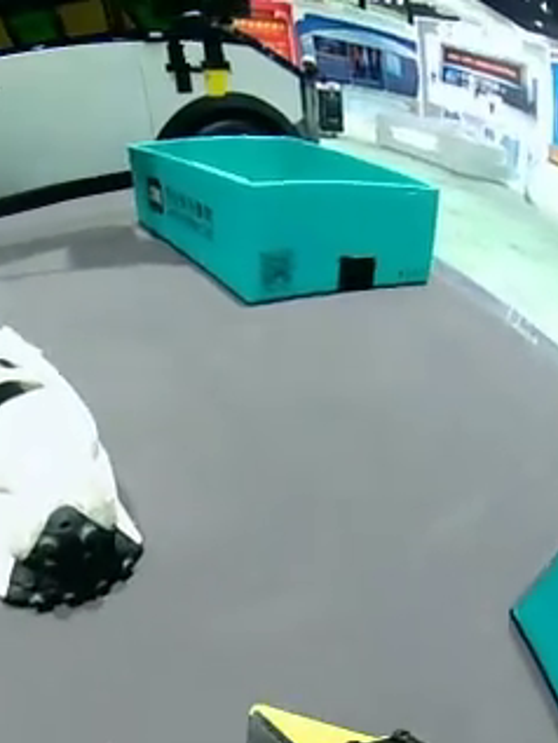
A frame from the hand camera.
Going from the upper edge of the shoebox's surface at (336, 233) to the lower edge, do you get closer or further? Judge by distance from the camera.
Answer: Further.
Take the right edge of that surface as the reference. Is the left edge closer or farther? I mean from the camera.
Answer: Closer.
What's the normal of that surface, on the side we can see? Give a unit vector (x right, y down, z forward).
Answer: x=0.51, y=0.52, z=-0.69
